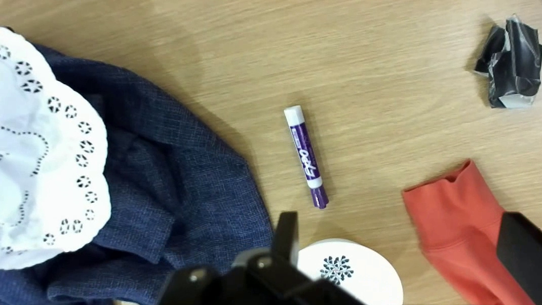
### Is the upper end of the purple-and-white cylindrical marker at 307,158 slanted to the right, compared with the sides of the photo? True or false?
False

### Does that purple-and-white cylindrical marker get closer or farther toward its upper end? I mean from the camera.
Closer

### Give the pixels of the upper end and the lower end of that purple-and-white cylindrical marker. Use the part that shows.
290,106 and 323,208

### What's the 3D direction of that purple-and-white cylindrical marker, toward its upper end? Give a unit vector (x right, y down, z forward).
x=-0.32, y=-0.92, z=-0.22

